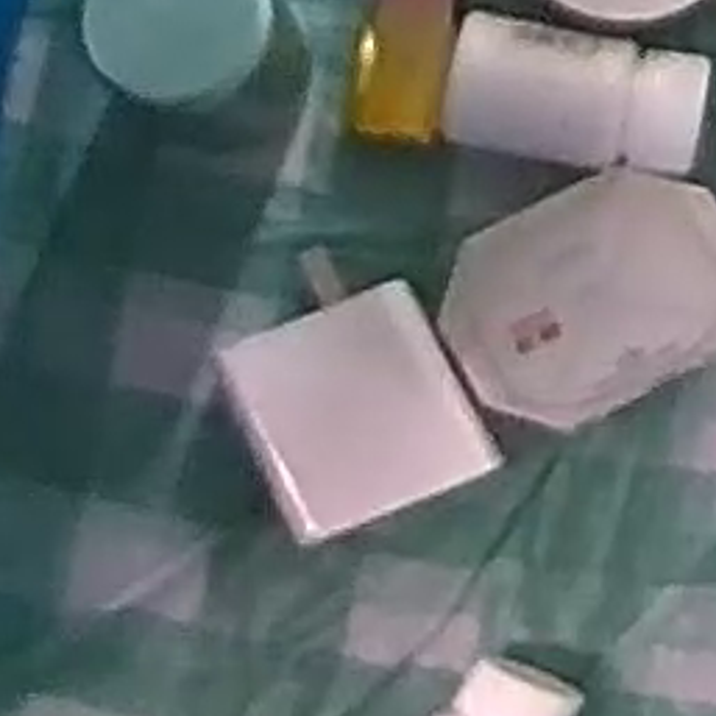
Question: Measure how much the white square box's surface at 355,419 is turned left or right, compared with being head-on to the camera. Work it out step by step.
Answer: Normal (right, down, forward): (-0.09, -0.02, -1.00)
Result: left by 5°

